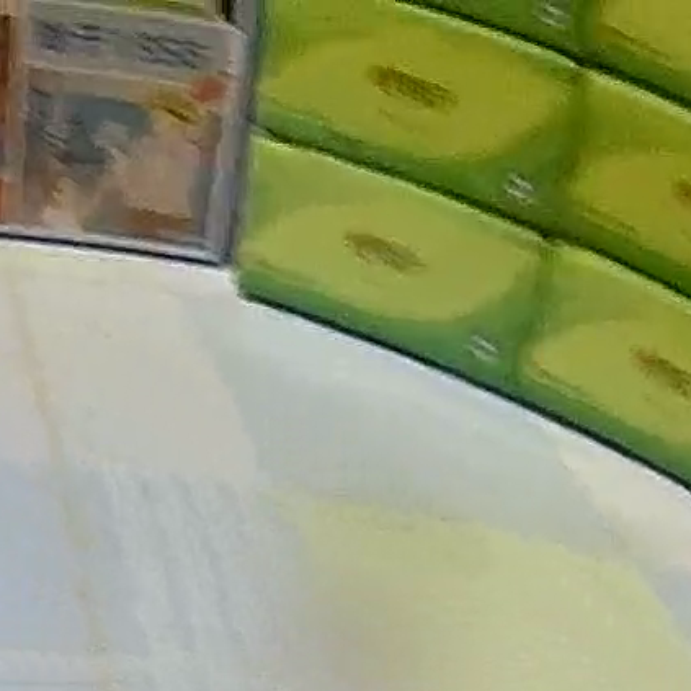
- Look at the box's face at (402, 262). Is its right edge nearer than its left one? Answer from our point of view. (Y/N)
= Y
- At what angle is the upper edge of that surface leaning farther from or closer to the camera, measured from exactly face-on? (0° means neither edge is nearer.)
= 14° closer
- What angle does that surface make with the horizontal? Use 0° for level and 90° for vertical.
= 90°
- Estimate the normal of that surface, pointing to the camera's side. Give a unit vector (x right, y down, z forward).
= (-0.22, 0.30, -0.93)
